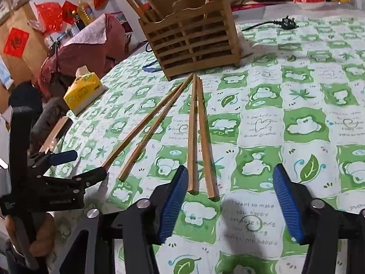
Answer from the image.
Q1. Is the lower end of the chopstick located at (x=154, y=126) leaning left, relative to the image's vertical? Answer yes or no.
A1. yes

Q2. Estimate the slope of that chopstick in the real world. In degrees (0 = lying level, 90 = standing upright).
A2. 0°

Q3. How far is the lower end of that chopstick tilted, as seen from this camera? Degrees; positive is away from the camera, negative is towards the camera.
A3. -30

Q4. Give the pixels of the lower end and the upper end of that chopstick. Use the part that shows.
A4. (x=120, y=180) and (x=193, y=73)

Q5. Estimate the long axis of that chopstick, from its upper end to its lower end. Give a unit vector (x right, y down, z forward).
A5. (-0.44, 0.76, -0.48)

